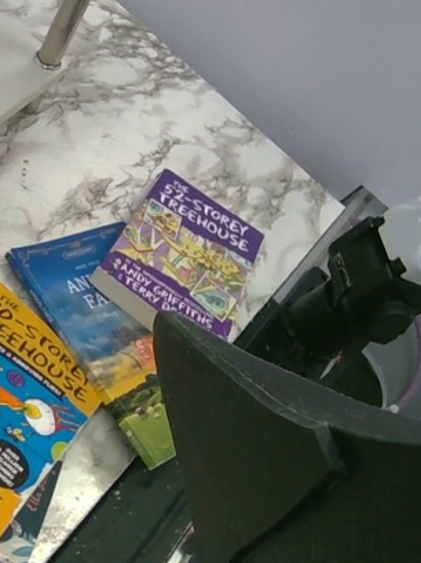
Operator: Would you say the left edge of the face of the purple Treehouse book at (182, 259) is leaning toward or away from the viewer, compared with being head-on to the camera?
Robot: Toward the viewer
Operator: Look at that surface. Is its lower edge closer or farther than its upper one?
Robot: Closer
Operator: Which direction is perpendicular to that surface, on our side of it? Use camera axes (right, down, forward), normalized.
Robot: [0.59, -0.54, -0.60]
